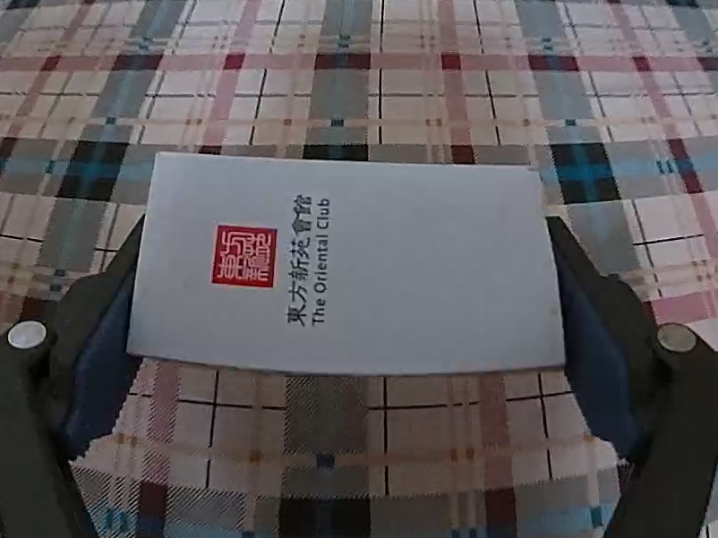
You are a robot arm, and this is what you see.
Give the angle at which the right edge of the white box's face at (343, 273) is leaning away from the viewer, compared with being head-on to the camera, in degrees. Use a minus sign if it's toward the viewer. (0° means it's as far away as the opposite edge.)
1

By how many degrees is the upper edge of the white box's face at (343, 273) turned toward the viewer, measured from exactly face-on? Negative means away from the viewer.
-13

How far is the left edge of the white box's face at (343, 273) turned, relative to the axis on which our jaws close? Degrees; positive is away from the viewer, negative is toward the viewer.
-1

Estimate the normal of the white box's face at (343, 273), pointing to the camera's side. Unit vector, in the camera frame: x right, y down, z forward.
[0.04, -0.24, -0.97]

